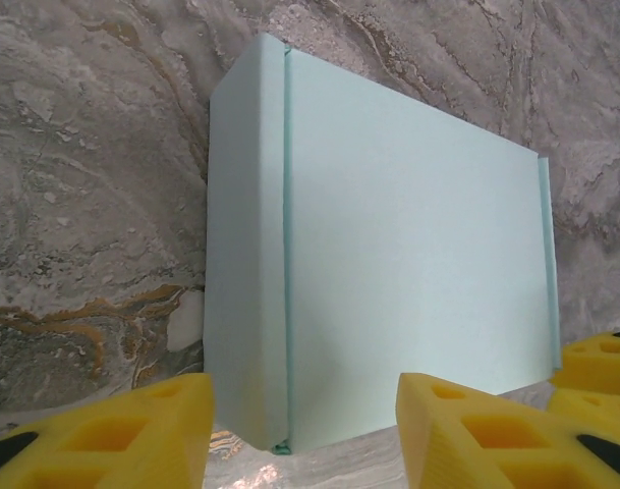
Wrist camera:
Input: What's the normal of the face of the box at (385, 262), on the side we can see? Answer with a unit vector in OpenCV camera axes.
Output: [0.59, -0.09, -0.80]
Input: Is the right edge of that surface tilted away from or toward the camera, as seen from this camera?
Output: away
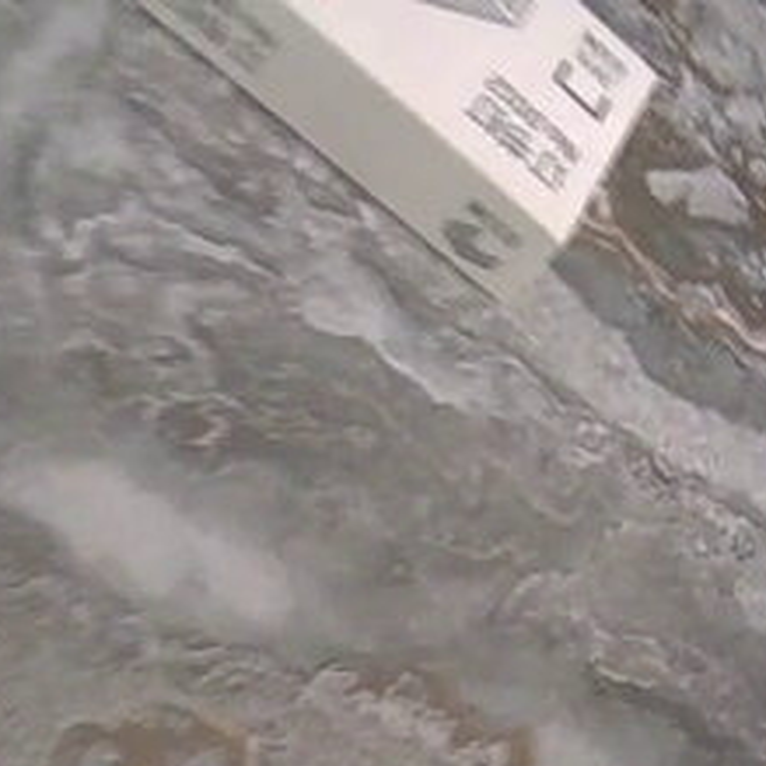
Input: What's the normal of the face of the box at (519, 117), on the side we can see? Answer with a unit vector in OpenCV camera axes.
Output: [0.42, -0.38, -0.82]
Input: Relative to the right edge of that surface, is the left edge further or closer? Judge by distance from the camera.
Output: closer
